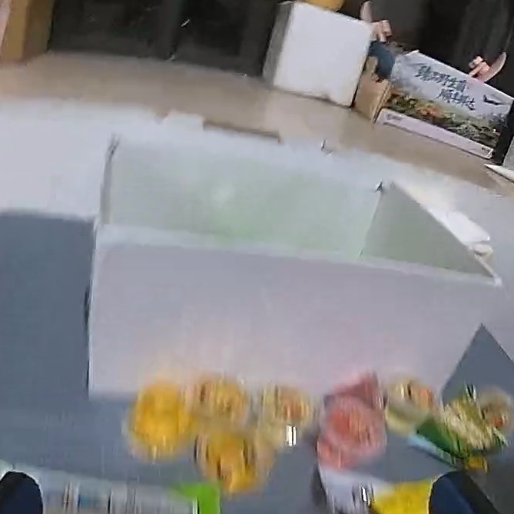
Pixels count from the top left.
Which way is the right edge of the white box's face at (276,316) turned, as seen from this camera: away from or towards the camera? away
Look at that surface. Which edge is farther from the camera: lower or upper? lower
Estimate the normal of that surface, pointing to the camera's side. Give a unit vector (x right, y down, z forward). (0.22, 0.51, -0.83)
